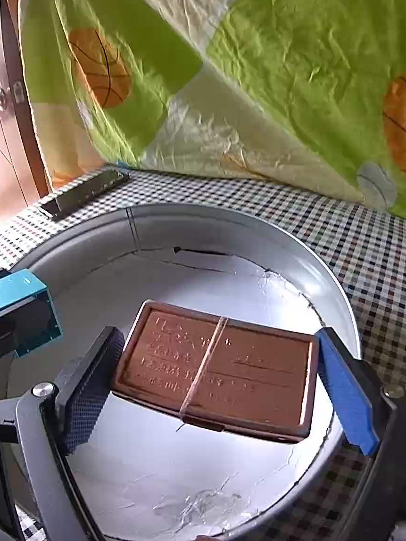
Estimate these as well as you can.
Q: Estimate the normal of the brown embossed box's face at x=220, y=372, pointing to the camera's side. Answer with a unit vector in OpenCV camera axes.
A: [-0.04, -0.65, -0.76]
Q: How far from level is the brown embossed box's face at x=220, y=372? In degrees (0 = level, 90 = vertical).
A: 7 deg.
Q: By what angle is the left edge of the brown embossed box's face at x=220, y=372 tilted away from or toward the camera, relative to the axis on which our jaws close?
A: Away by 1 deg.
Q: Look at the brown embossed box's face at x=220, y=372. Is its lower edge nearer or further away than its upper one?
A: Nearer.
